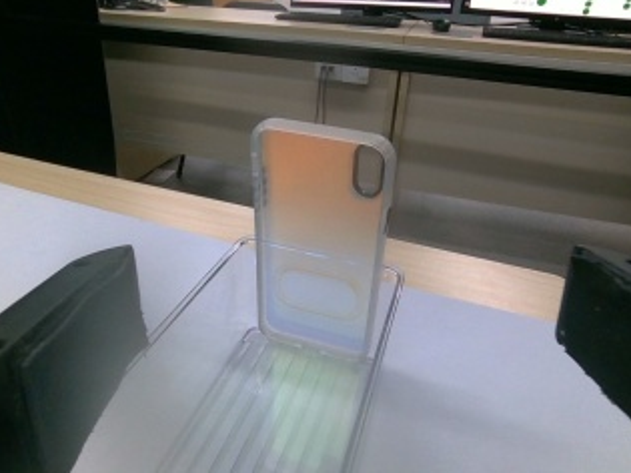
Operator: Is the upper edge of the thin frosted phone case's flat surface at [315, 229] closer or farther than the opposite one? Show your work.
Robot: Normal (right, down, forward): (-0.28, 0.53, -0.80)
Result: closer
